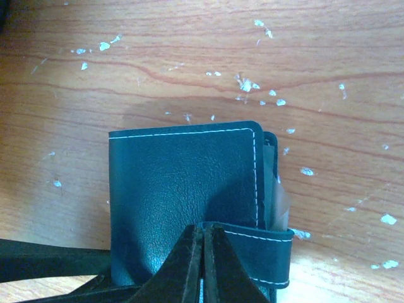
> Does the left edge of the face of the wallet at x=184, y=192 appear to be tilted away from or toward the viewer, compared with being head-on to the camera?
Away
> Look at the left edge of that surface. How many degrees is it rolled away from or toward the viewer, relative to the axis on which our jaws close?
16° away
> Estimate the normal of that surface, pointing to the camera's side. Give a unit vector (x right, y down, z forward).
x=-0.29, y=0.04, z=-0.96
